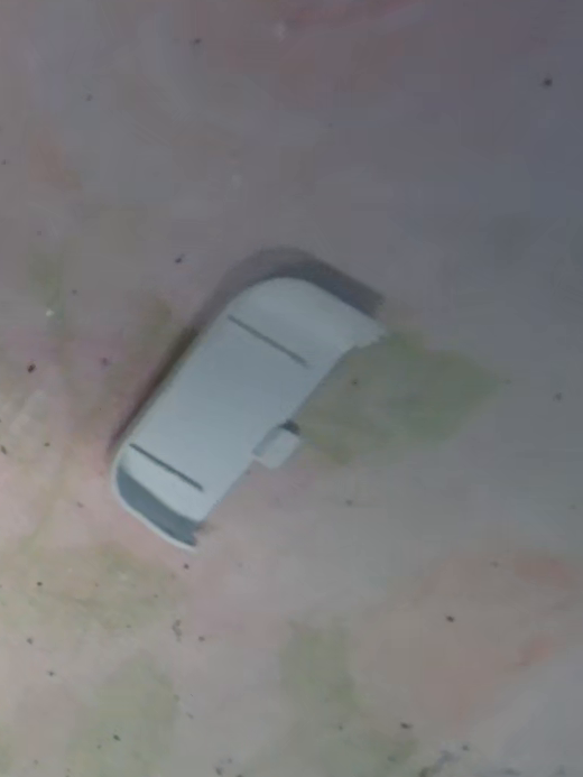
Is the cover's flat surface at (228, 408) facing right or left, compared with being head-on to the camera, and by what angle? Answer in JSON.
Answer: {"direction": "right", "degrees": 25}
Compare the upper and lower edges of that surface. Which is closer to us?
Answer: The upper edge.
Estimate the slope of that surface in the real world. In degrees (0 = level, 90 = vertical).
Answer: 1°.
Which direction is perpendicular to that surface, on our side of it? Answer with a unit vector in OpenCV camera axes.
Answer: x=0.45, y=0.14, z=-0.88
